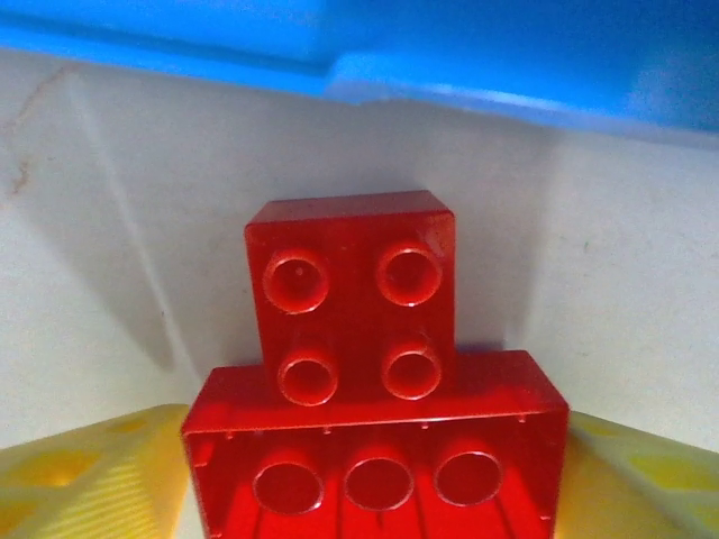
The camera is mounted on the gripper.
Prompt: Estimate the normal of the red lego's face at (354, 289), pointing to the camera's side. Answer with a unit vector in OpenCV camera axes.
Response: (0.03, 0.29, -0.96)

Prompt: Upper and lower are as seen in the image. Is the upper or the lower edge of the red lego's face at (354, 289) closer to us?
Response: upper

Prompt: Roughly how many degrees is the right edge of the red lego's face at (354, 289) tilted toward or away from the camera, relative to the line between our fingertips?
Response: away by 2 degrees

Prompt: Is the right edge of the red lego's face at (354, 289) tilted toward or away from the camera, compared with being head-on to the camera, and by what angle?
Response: away by 1 degree

